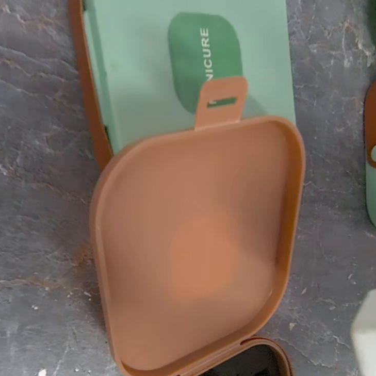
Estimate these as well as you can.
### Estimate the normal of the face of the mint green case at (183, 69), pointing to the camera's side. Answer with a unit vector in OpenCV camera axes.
x=0.54, y=-0.18, z=-0.82

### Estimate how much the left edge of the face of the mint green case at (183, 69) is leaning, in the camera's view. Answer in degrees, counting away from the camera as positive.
-34

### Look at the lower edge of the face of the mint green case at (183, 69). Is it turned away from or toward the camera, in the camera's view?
Toward

